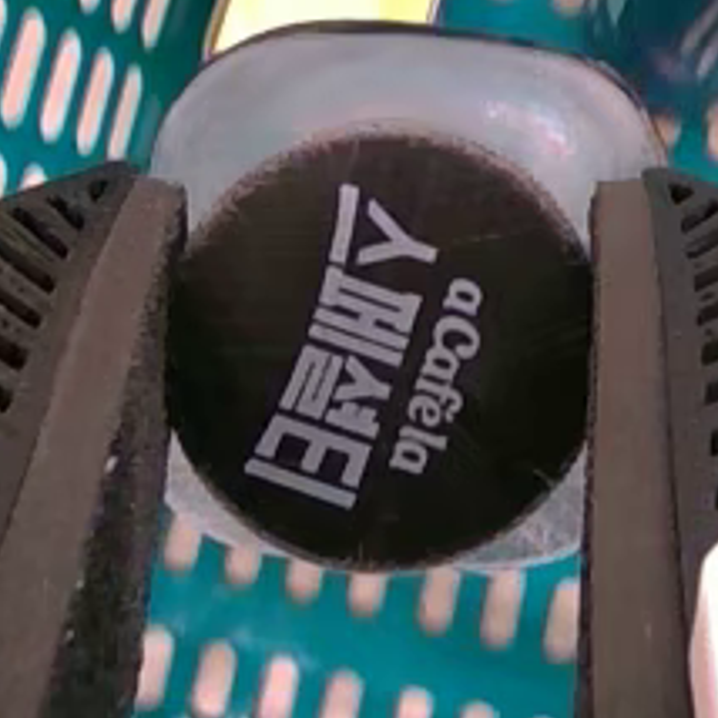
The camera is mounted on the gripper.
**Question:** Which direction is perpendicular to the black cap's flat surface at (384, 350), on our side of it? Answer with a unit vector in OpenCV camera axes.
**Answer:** [-0.11, 0.21, -0.97]

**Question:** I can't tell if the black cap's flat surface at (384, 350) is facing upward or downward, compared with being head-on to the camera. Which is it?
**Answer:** downward

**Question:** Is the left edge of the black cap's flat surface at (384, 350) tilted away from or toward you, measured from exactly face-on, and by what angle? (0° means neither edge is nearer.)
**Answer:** 5 deg away from me

